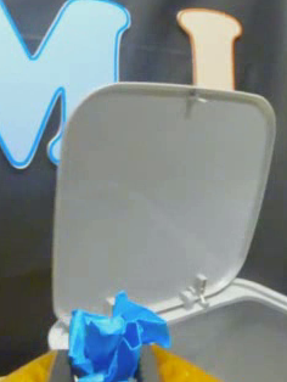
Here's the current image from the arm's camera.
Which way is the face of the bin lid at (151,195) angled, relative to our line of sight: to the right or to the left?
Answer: Right
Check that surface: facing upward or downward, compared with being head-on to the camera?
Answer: Down
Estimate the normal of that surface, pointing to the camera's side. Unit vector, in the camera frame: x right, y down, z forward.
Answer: (0.54, 0.32, -0.78)
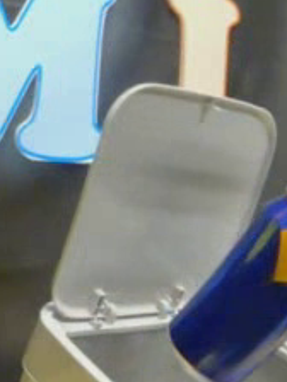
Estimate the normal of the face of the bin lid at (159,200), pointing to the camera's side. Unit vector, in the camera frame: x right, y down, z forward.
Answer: (0.58, 0.35, -0.73)
